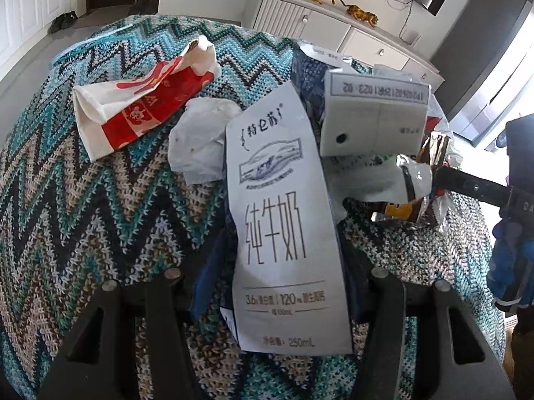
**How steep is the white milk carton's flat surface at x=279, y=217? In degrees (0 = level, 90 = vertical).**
50 degrees

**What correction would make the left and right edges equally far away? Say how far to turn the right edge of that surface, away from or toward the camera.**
turn it away from the camera by 28 degrees

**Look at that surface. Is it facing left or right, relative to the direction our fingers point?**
left

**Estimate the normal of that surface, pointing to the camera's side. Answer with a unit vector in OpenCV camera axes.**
x=-0.52, y=-0.18, z=-0.84

